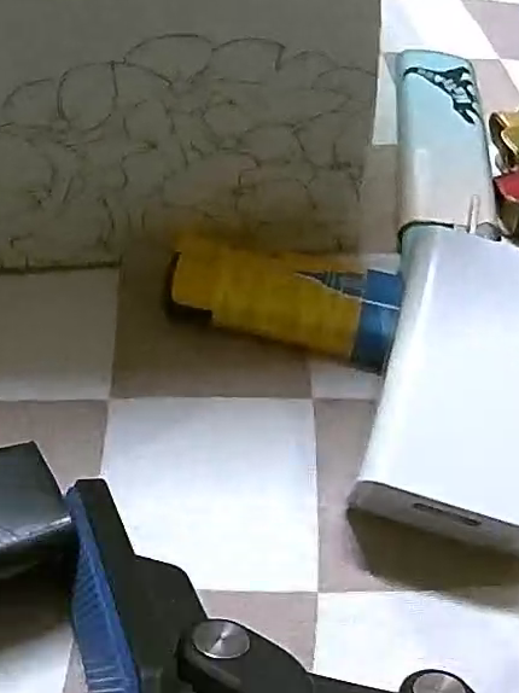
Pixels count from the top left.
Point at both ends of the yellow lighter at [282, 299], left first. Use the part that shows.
[167, 270] and [396, 329]
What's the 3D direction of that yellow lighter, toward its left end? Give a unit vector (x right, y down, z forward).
x=-0.96, y=-0.26, z=0.08
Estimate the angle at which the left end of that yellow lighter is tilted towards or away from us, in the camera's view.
4 degrees away from us
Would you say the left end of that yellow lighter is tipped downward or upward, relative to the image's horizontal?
upward
